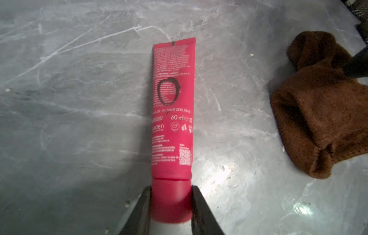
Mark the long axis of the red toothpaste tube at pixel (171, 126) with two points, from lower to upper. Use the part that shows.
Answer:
(171, 222) and (171, 37)
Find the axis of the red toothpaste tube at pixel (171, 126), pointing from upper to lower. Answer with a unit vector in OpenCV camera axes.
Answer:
x=0.03, y=0.95, z=-0.32
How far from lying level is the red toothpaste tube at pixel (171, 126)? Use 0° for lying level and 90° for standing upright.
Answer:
4°
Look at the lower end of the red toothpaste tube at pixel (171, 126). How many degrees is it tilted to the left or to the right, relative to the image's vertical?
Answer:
0°
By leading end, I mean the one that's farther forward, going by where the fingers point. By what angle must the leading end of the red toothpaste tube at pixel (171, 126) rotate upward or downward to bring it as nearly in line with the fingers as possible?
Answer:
Turn it down by 45°
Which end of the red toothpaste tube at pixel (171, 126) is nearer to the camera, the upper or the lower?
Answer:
Lower
